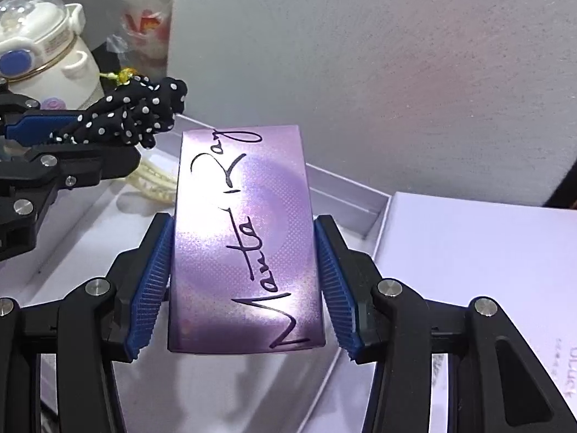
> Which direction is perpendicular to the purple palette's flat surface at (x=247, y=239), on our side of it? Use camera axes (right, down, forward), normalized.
(0.06, -0.39, -0.92)
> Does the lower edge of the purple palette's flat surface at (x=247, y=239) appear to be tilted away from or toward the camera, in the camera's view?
Toward.
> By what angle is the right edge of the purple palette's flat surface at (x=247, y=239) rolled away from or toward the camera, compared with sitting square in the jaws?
3 degrees toward.
